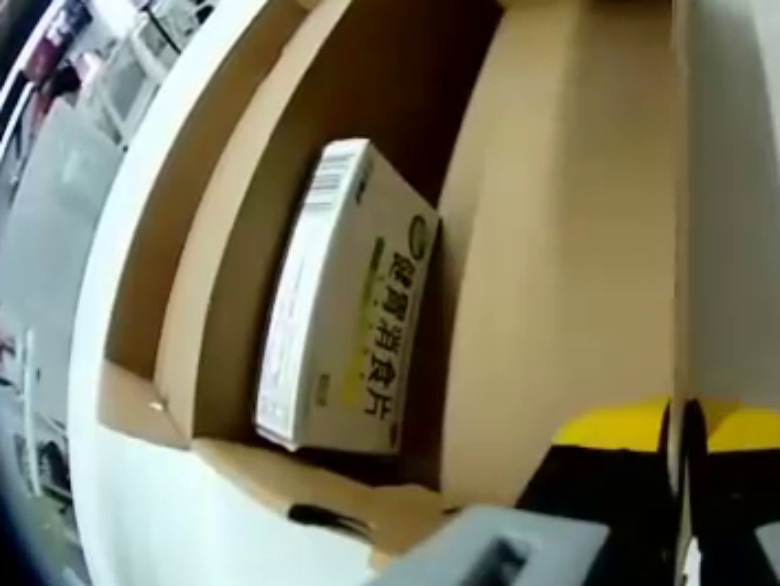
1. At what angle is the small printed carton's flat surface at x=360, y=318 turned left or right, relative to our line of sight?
Right by 47°
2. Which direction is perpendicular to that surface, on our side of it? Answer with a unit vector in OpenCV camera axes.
(0.78, 0.05, -0.63)
